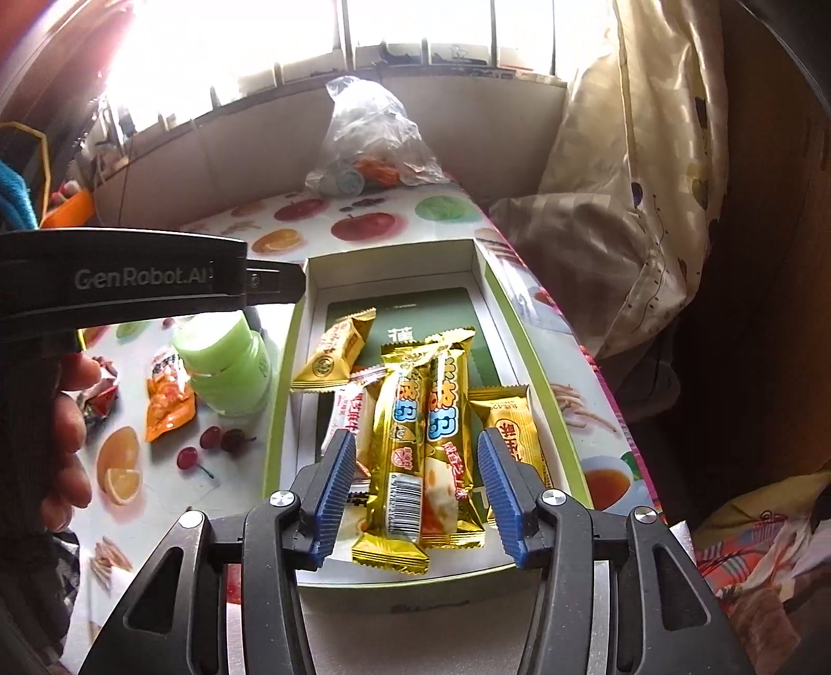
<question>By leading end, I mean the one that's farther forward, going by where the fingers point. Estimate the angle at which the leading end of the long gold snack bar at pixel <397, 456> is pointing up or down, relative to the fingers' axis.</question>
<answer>35° up</answer>
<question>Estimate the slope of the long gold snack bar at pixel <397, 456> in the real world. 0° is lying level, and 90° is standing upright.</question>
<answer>2°</answer>
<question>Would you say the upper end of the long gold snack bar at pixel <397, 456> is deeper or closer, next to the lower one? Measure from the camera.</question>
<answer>deeper</answer>
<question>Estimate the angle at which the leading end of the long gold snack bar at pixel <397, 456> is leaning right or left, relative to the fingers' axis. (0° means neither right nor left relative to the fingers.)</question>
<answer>4° right</answer>
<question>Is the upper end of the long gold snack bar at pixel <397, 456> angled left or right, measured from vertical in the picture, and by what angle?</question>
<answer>5° right</answer>
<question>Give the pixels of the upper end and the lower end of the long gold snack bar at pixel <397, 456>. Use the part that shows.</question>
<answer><408, 341> and <387, 571></answer>
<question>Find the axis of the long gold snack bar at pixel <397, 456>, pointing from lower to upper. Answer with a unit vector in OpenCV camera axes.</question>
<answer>x=0.06, y=-0.73, z=0.68</answer>
